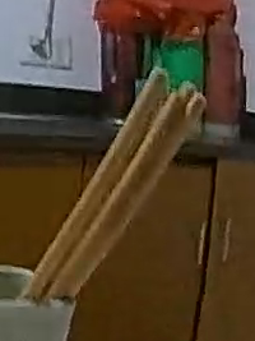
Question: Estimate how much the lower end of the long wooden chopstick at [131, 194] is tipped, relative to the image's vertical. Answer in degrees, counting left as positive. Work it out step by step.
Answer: Ends: lower [61, 297]; upper [196, 90]
Result: 33

